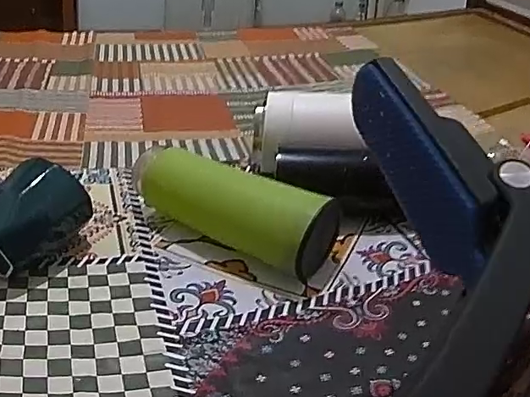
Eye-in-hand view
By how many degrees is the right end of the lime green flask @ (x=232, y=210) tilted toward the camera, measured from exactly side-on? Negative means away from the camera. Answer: 32
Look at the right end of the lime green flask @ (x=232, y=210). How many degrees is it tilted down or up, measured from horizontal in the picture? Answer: 23 deg down
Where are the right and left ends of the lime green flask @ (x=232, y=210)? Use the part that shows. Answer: (x=332, y=249) and (x=135, y=166)
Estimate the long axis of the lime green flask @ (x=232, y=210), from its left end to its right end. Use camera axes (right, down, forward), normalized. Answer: [0.81, 0.34, -0.48]
